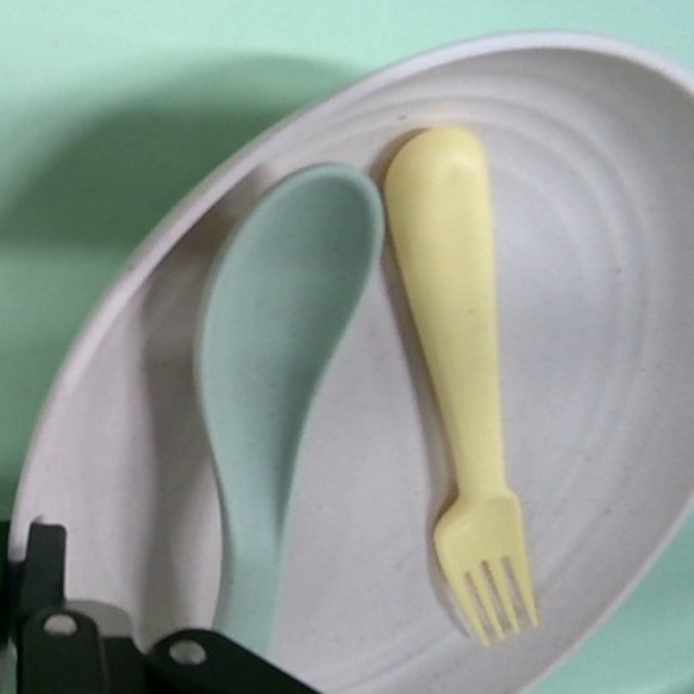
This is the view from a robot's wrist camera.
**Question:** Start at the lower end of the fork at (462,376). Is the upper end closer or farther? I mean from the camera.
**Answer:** Closer.

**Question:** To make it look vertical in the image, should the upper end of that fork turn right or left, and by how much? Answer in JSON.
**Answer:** {"turn": "right", "degrees": 8}

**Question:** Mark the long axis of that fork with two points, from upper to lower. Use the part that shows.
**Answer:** (428,129) and (498,644)

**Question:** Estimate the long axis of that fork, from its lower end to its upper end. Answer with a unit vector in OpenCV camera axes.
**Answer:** [-0.16, -0.84, -0.52]

